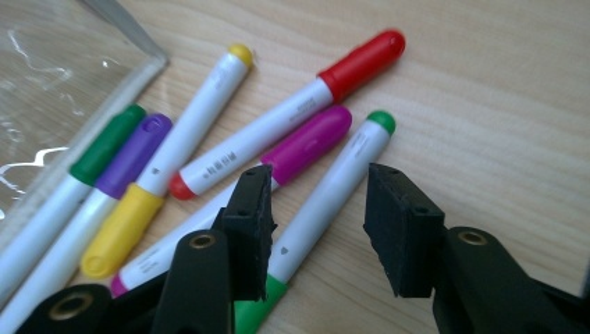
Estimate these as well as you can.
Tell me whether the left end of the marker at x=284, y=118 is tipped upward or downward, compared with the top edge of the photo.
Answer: down
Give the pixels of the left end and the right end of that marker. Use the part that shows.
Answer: x=173, y=195 and x=402, y=36
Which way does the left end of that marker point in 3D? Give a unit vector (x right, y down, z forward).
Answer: (-0.82, 0.58, -0.04)
